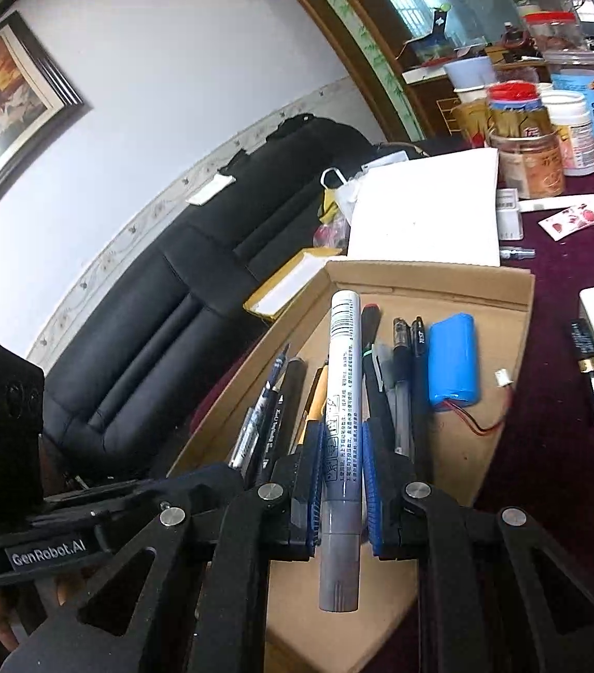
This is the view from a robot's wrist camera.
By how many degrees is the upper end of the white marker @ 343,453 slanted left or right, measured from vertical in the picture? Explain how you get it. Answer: Ends: upper 346,290; lower 339,612
Result: 1 deg right.
